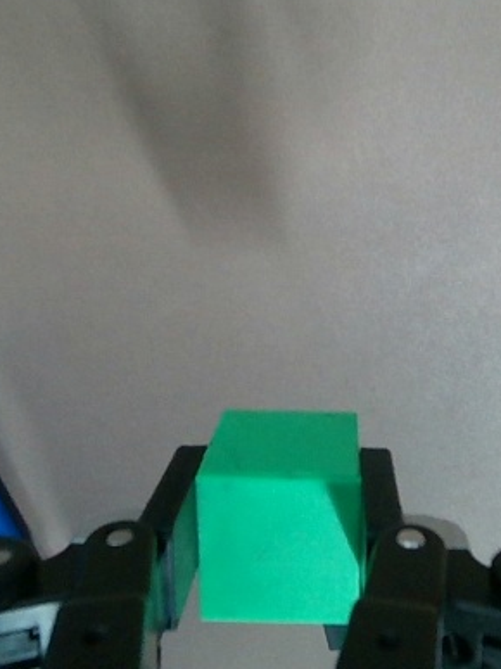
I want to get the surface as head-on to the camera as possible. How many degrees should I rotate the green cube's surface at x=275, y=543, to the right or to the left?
turn it right by 6 deg
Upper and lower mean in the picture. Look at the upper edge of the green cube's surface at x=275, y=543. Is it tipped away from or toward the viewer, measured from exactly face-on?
toward
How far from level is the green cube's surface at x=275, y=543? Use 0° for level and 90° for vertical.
21 deg
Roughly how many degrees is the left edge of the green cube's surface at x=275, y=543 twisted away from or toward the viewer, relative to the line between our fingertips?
away by 2 deg
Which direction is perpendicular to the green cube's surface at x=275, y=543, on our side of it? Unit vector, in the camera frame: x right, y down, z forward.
x=-0.14, y=0.17, z=-0.98
